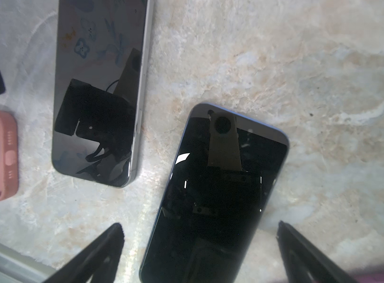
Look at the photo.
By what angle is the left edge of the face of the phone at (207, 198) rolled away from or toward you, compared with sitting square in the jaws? Away from me by 7°.
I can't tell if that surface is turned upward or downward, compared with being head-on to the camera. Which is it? Downward.
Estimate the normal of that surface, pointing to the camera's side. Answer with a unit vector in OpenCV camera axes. (-0.17, 0.10, -0.98)
